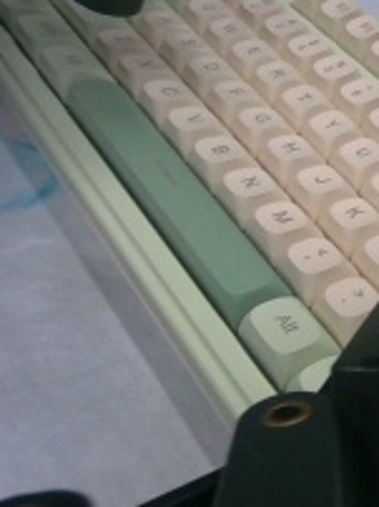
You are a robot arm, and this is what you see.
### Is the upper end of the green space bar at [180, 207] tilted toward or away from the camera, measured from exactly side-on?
away

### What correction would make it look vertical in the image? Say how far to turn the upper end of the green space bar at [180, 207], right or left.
turn it 38 deg right

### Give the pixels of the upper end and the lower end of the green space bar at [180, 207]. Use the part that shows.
[81, 82] and [260, 309]

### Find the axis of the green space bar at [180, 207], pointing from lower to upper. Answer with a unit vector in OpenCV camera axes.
(-0.38, -0.60, 0.70)

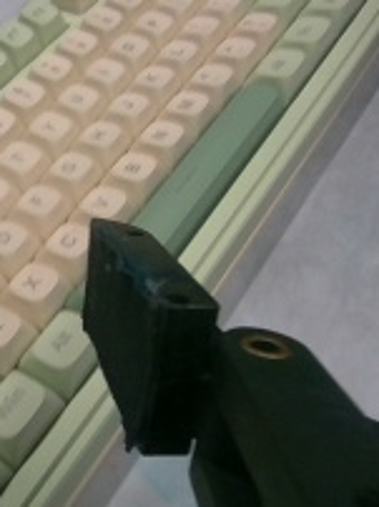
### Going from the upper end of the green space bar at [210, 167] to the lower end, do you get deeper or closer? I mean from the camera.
closer

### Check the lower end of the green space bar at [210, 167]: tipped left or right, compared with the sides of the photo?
left

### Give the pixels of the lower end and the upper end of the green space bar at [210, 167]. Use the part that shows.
[154, 238] and [274, 86]

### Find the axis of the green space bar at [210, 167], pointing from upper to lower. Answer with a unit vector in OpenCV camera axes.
(-0.46, 0.65, -0.60)

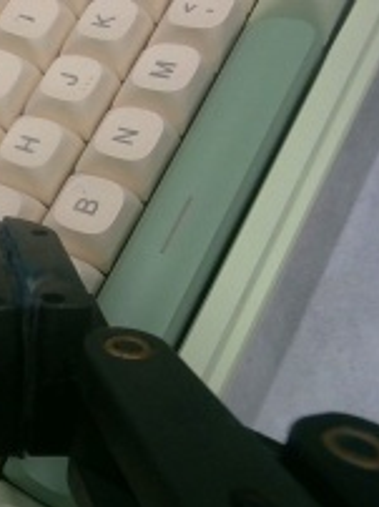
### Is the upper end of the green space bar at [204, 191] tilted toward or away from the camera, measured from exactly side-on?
away

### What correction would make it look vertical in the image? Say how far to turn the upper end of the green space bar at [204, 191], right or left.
turn it 28 deg left

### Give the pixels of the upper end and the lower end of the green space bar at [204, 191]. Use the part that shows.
[297, 18] and [128, 332]

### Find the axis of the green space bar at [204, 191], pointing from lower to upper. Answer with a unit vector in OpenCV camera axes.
(0.40, -0.81, 0.44)

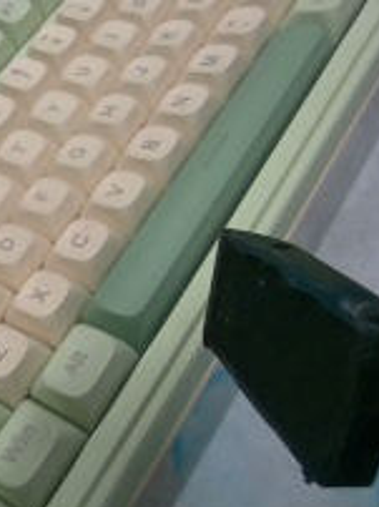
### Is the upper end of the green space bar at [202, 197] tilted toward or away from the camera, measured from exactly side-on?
away

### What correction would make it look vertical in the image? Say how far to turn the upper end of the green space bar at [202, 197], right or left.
turn it 33 deg left

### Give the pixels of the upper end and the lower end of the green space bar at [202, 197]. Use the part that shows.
[313, 25] and [111, 338]

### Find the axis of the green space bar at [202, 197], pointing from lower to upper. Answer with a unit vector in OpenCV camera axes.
(0.43, -0.74, 0.52)

